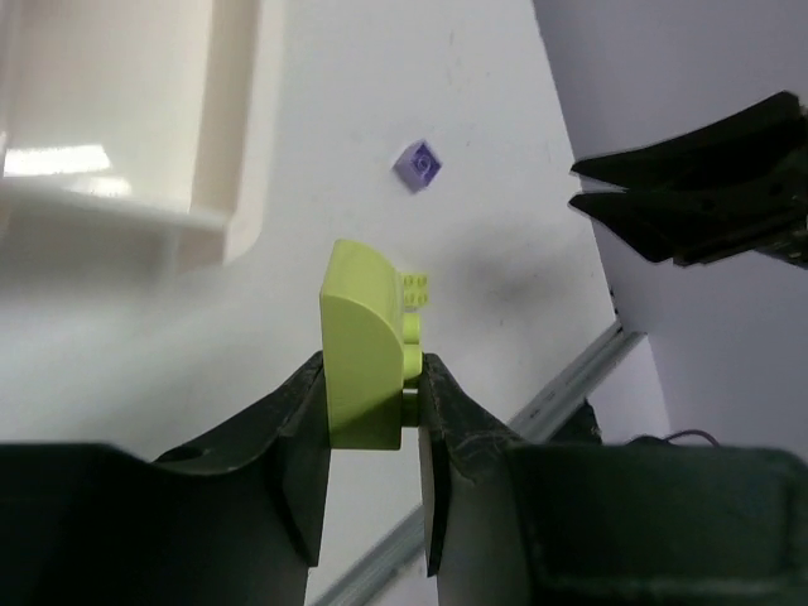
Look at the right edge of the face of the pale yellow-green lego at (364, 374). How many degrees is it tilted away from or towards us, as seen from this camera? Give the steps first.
Normal (right, down, forward): [0.06, 0.46, -0.89]
Result: 0 degrees

